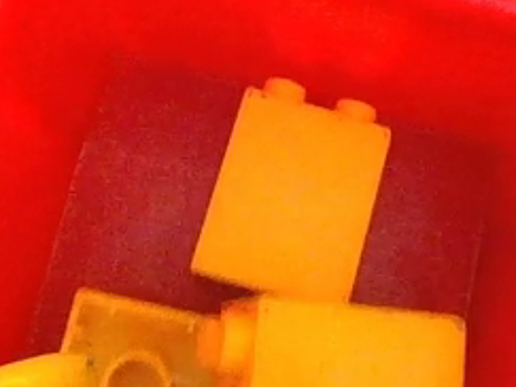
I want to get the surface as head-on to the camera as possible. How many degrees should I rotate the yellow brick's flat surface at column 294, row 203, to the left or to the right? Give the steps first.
Normal (right, down, forward): [0.01, -0.15, -0.99]
Result: Turn it left by 3 deg
